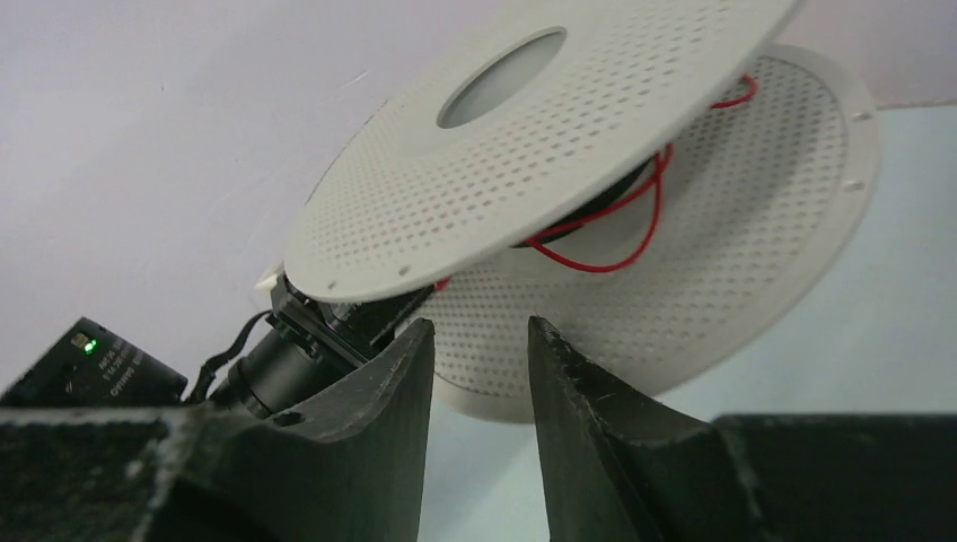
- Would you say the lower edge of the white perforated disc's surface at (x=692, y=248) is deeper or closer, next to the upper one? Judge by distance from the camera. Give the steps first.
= Normal (right, down, forward): x=-0.59, y=-0.60, z=-0.54
Result: closer
